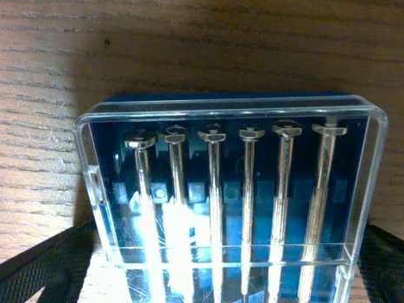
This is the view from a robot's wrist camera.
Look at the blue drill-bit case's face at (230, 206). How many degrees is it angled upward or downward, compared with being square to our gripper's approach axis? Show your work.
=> Normal (right, down, forward): x=-0.07, y=0.39, z=-0.92
Fingers: x=0.07, y=-0.43, z=0.90
Result: 3 degrees up
